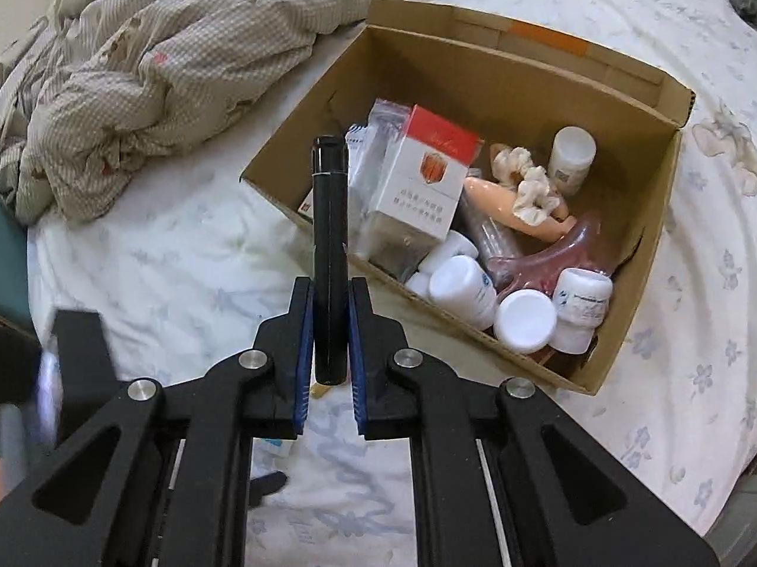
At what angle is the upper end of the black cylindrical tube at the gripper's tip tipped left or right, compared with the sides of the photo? 0°
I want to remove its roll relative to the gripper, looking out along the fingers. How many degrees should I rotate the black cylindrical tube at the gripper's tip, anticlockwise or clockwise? 0°
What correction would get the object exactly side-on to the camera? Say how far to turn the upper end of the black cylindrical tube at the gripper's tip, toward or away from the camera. turn it 6° away from the camera
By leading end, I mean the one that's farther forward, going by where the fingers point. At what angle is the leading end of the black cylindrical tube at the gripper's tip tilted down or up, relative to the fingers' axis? 70° up
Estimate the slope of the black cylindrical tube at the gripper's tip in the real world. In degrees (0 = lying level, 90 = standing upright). 28°
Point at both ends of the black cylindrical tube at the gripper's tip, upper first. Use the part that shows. (332, 136) and (331, 385)
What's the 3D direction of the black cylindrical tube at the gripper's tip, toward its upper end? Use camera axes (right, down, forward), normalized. (0.01, -0.99, -0.16)
